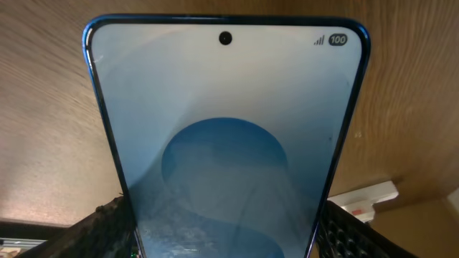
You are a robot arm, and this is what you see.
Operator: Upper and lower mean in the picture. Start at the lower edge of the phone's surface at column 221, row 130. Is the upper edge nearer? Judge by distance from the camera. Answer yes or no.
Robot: Yes.
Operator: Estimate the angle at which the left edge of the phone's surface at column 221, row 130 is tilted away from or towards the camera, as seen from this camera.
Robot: 3° away.
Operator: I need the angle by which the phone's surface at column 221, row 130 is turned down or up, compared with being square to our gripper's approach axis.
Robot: 1° down.
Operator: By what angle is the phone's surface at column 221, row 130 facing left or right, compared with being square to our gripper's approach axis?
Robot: 1° left.
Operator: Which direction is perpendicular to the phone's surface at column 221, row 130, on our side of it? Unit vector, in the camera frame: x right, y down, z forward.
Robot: x=-0.02, y=0.46, z=-0.89
